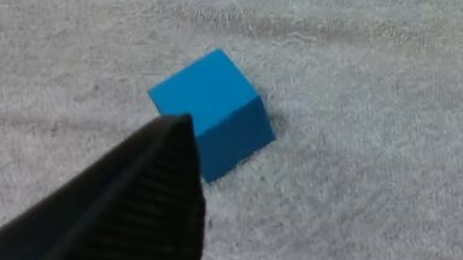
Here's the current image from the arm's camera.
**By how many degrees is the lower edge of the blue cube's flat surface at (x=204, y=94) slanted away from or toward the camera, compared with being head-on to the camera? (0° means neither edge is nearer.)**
Toward the camera by 36°

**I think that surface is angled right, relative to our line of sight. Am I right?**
No

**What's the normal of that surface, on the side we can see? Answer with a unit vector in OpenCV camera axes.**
x=-0.22, y=-0.53, z=-0.82

